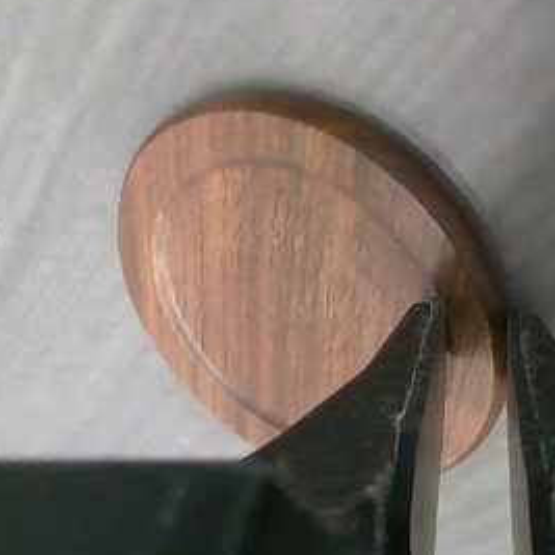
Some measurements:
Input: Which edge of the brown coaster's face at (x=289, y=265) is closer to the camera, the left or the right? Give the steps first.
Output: Normal (right, down, forward): (-0.58, 0.48, -0.65)
Result: right
